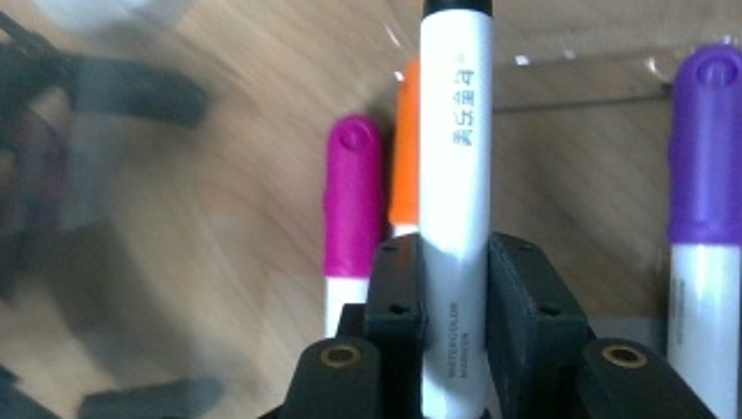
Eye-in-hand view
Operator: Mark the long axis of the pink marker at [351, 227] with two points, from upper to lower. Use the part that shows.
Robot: [361, 116] and [342, 335]
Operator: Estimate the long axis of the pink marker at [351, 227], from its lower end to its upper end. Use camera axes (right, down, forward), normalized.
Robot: x=0.09, y=-0.99, z=0.12
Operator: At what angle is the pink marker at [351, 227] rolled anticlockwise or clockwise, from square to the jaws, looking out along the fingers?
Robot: clockwise by 5 degrees
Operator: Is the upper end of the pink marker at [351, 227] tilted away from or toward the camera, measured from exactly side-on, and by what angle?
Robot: away from the camera by 5 degrees
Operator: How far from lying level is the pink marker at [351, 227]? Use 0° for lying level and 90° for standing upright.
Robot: 2 degrees
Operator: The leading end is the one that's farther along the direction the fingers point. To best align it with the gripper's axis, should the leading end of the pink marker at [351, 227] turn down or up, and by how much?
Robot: turn it down by 70 degrees
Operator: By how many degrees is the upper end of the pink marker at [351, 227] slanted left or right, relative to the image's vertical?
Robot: right by 5 degrees
